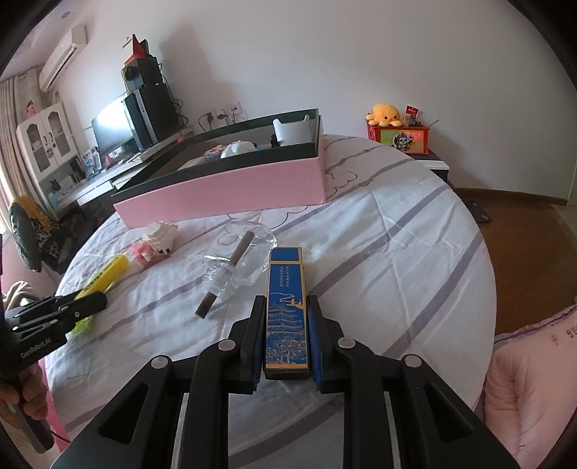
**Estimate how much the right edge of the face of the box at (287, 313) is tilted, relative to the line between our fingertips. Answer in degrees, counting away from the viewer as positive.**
0

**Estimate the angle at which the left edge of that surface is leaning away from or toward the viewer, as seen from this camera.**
2° toward the viewer

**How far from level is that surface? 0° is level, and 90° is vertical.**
13°

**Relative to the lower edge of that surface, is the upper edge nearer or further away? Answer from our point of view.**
Further away

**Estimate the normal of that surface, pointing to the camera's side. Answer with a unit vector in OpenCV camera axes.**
[0.02, -0.82, -0.57]

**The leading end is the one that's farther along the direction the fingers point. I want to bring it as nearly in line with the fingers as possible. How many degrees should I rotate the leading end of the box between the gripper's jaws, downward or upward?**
Turn it 23° downward

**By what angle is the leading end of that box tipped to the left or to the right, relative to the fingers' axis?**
2° to the right

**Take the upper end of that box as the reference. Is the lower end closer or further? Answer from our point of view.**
Closer

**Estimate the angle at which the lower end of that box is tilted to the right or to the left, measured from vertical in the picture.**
1° to the left

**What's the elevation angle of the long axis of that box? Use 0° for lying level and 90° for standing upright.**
3°

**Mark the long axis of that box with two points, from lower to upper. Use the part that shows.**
(284, 379) and (287, 247)

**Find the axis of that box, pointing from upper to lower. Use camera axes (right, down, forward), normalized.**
[-0.01, 0.57, -0.82]

